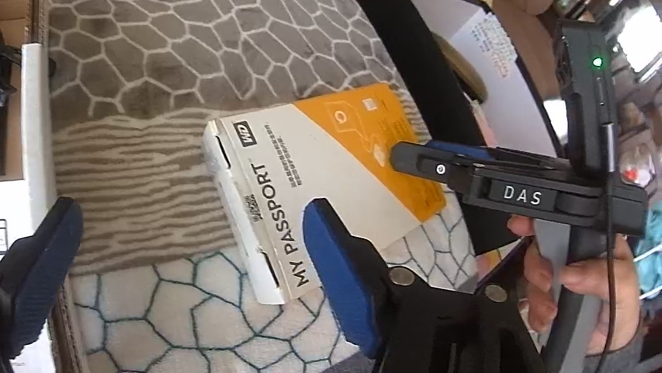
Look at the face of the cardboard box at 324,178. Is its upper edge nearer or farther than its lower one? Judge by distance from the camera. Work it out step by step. Normal (right, down, forward): (0.55, -0.32, -0.78)
Result: Farther.
